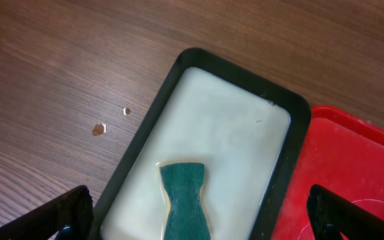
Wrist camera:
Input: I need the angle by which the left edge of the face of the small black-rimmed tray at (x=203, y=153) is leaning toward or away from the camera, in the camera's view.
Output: Toward the camera by 6 degrees.
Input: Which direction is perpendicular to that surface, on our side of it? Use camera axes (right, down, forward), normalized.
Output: [0.04, -0.24, -0.97]
